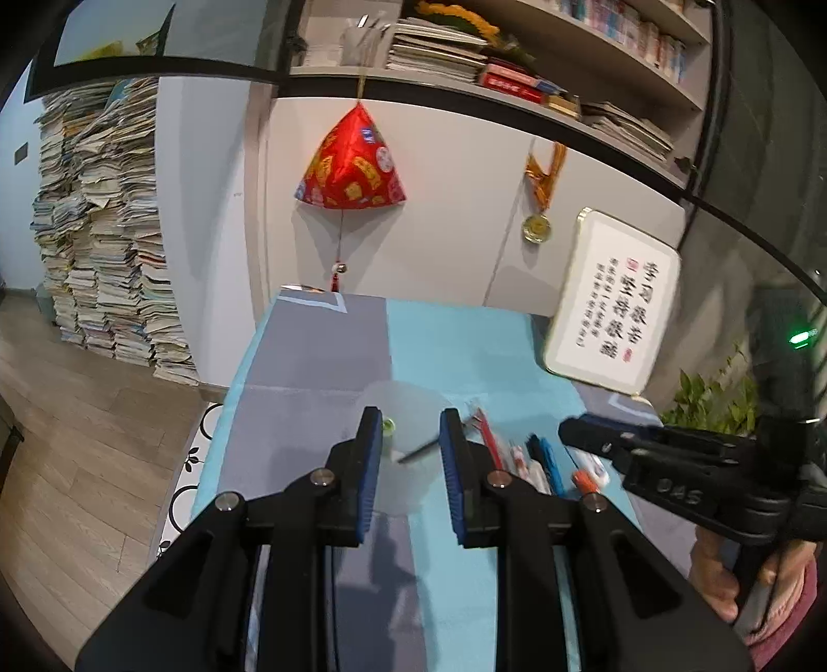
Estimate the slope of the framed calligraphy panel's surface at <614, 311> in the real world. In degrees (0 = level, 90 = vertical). 65°
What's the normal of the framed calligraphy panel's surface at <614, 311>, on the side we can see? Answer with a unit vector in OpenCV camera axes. (-0.14, 0.18, -0.97)
